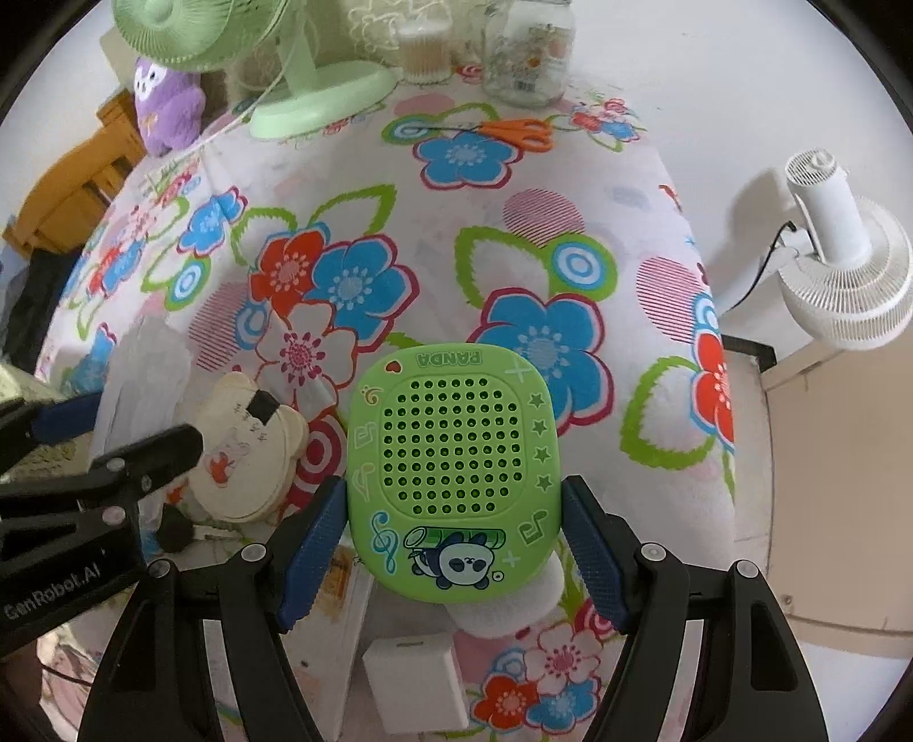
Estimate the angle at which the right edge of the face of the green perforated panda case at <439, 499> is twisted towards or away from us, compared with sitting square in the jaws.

towards by 1 deg

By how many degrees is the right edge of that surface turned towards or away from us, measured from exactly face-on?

towards by 3 deg

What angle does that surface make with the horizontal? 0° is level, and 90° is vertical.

1 deg

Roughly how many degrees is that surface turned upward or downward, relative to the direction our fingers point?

up by 32 deg

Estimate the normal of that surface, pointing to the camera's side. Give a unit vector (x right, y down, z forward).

[-0.01, -0.35, -0.94]

